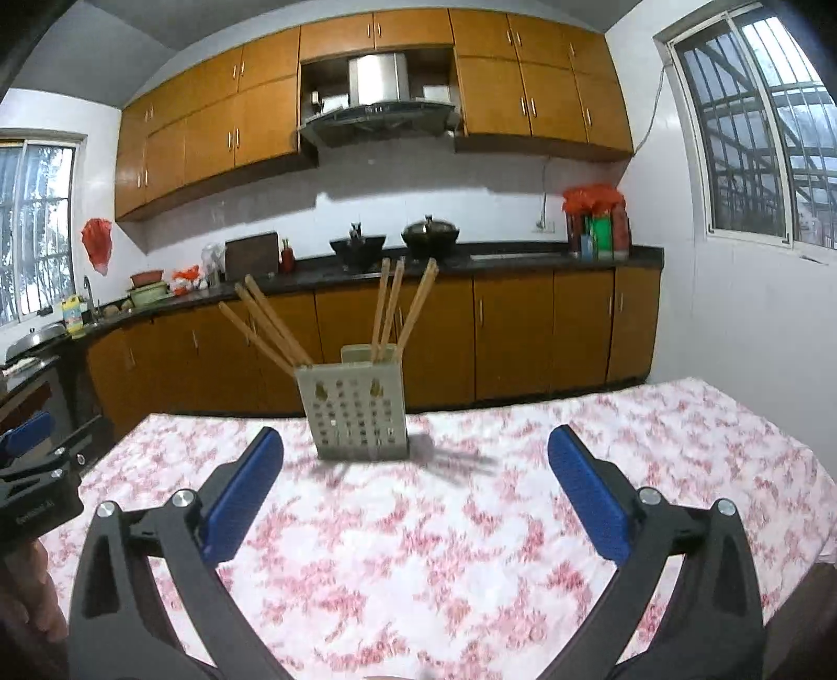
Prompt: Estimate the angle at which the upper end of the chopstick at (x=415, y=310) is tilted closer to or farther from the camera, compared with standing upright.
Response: closer by 17 degrees

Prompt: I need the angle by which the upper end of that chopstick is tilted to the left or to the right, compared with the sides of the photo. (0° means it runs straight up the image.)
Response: right by 22 degrees

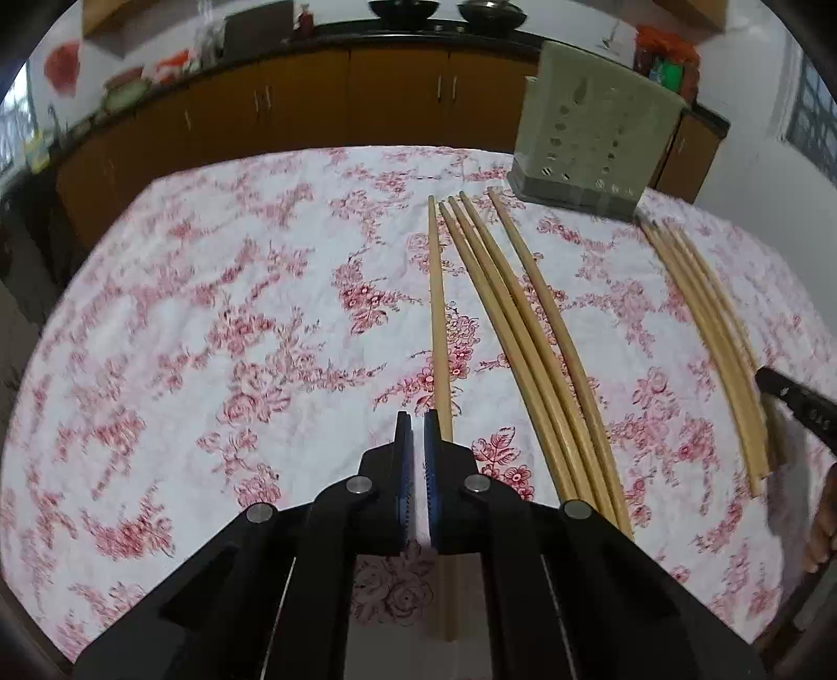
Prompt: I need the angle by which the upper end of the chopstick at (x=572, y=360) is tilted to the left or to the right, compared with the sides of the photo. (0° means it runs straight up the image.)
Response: left by 21 degrees

